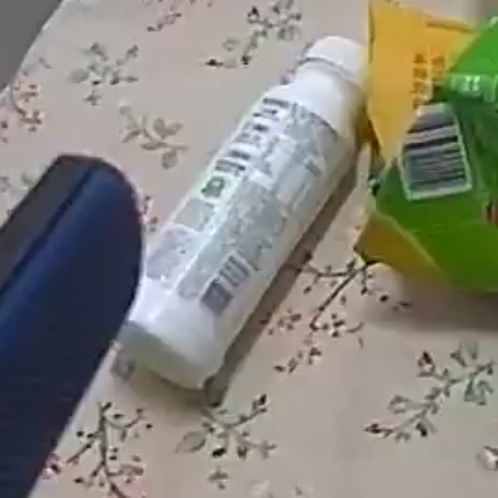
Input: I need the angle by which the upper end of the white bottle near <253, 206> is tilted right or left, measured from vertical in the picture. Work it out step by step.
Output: Ends: upper <359, 42>; lower <150, 369>
Result: right by 33 degrees
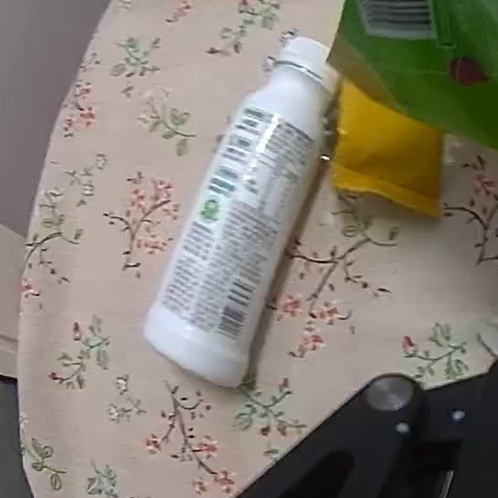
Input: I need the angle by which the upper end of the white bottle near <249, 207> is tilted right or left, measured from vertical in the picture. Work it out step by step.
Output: Ends: upper <320, 43>; lower <201, 377>
Result: right by 20 degrees
